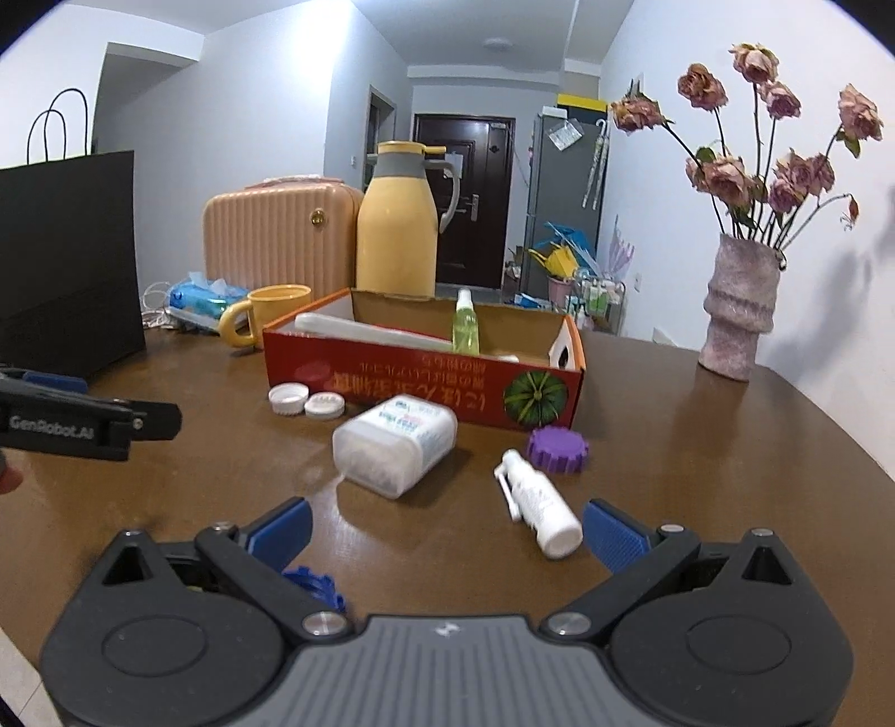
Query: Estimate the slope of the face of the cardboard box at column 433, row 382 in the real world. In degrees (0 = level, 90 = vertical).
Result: 87°.
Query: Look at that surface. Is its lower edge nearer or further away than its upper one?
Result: Further away.
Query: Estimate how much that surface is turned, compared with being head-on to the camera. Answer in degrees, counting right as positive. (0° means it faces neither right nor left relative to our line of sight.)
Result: -16
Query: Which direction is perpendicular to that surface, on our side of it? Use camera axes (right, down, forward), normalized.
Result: x=-0.22, y=0.38, z=-0.90
